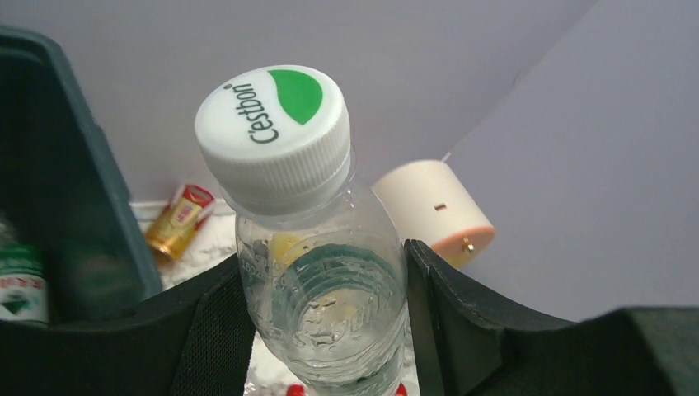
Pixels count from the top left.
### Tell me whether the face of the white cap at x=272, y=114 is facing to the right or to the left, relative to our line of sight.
Left

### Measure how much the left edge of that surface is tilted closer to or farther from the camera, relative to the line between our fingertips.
4° farther

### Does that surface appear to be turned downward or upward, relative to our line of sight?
Up

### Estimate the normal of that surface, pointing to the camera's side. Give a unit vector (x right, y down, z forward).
[-0.08, -0.57, -0.82]

